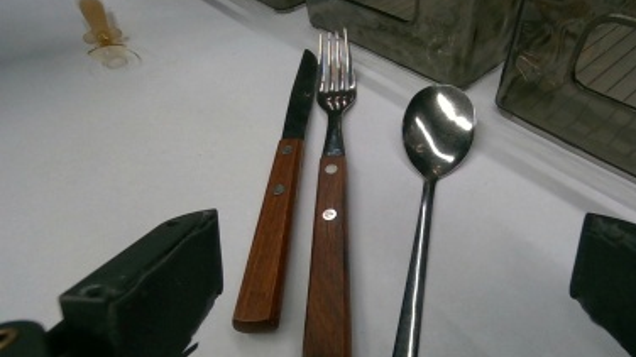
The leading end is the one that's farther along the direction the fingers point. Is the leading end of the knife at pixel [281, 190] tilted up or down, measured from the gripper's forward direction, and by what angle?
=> 29 degrees up
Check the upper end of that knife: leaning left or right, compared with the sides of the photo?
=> right
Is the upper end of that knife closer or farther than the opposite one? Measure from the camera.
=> farther
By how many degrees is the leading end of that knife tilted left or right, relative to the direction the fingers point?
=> 1 degree right
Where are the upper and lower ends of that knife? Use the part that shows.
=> [310, 51] and [252, 333]
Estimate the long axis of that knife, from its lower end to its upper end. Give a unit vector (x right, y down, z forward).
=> (0.08, -0.70, 0.71)
